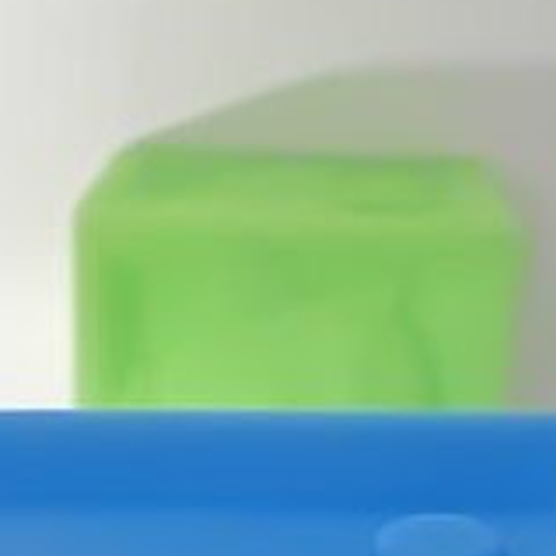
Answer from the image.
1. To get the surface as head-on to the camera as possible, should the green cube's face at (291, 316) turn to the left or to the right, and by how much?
turn it 1 degree right
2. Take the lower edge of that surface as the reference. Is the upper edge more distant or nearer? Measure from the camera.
nearer
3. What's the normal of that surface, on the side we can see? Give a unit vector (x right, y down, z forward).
[-0.03, 0.18, -0.98]
